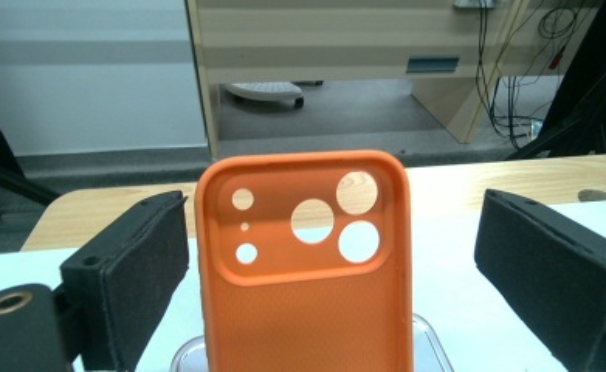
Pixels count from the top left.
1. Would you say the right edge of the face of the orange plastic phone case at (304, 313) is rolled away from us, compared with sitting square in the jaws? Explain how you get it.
Normal (right, down, forward): x=0.16, y=0.06, z=-0.98
Line between the fingertips: x=1.00, y=0.01, z=0.02
Result: yep
